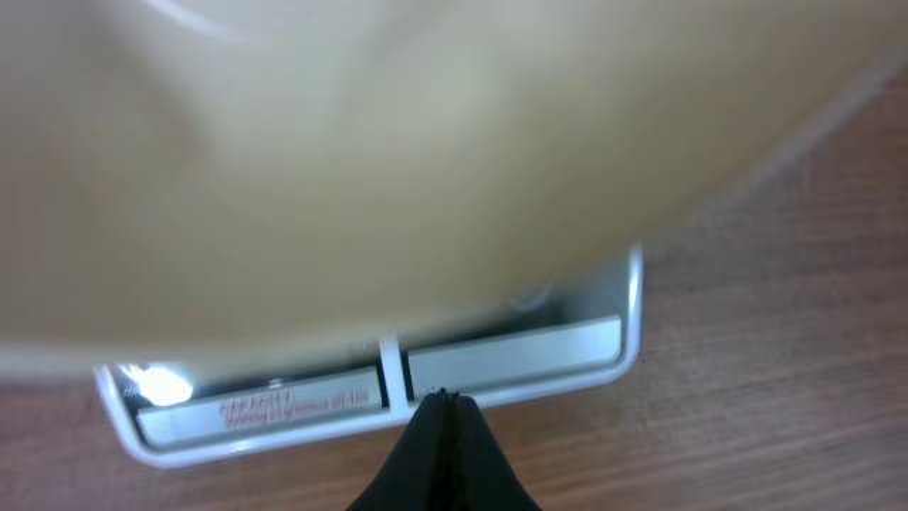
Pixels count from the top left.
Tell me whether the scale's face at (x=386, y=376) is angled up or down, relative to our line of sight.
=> down
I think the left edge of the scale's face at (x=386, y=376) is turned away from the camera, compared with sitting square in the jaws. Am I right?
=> nope
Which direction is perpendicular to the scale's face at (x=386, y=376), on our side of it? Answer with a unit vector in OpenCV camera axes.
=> [0.16, 0.29, -0.94]
